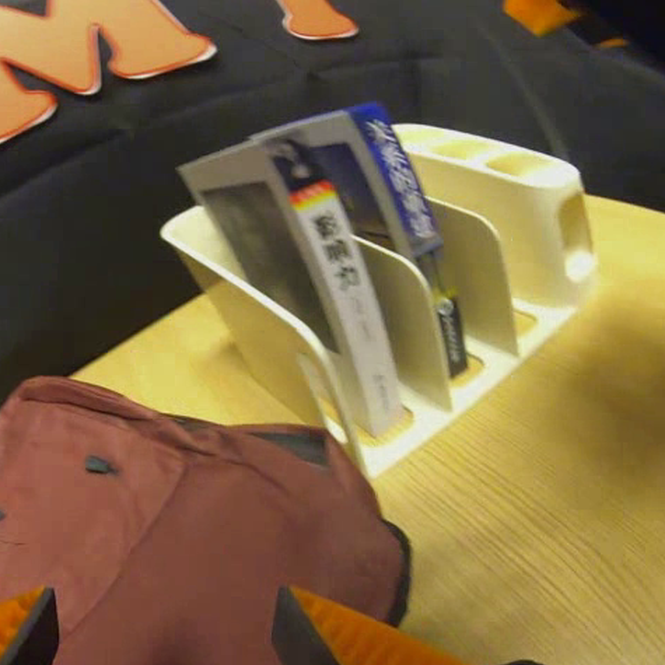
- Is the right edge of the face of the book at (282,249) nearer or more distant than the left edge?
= Nearer.
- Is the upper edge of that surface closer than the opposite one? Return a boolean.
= True
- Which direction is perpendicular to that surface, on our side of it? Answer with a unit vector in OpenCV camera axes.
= (-0.81, 0.46, -0.37)
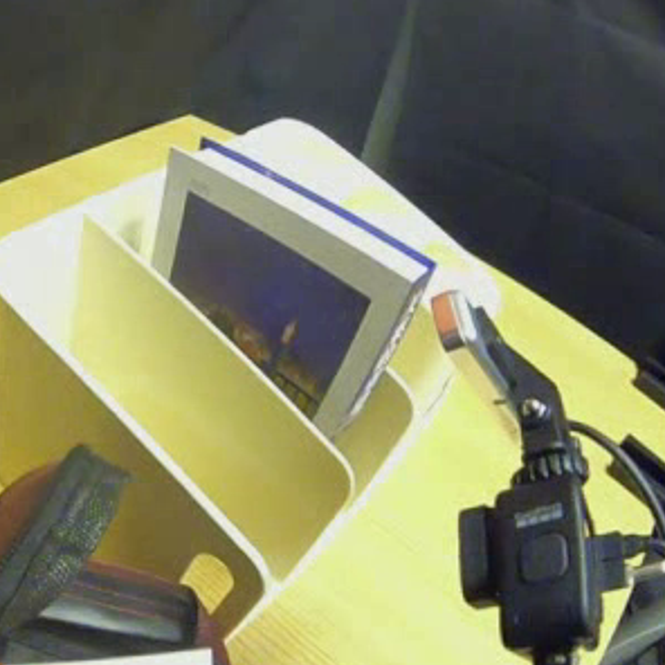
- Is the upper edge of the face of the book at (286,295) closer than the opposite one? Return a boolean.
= True
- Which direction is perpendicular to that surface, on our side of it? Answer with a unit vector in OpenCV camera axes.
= (-0.49, 0.39, -0.78)
